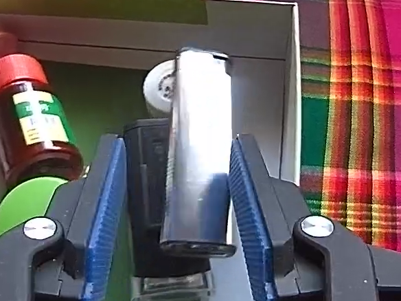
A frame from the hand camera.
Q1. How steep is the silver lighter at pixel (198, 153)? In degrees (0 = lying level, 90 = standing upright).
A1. 3°

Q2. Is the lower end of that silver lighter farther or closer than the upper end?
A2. Closer

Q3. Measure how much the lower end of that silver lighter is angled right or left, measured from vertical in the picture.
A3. Left by 3°

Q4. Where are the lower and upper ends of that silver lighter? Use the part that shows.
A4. (192, 255) and (203, 49)

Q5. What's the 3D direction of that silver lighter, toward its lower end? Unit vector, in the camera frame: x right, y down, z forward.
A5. [-0.04, 0.85, -0.52]

